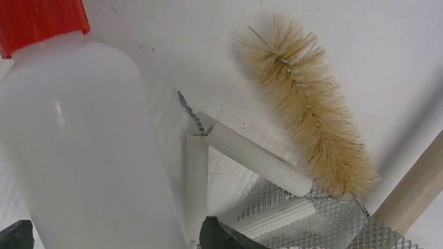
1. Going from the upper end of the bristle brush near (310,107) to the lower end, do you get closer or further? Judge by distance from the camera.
further
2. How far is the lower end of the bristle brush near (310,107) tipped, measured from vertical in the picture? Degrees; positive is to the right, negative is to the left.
28
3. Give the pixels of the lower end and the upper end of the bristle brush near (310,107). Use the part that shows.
(359,199) and (262,18)
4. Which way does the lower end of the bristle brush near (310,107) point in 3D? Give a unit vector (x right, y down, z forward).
[0.51, 0.82, 0.26]
